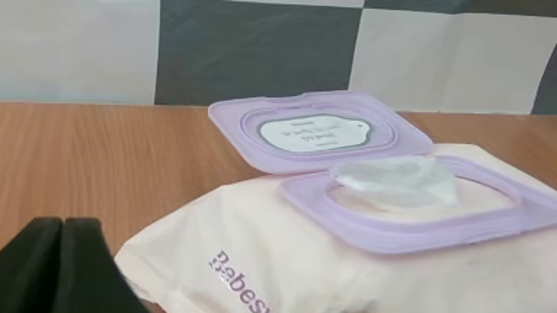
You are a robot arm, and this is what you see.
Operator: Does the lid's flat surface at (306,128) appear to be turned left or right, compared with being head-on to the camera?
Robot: right
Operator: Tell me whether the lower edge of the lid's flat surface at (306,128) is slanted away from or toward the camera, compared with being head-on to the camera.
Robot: toward
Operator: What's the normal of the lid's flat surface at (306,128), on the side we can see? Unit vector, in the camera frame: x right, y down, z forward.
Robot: (0.21, -0.83, -0.51)
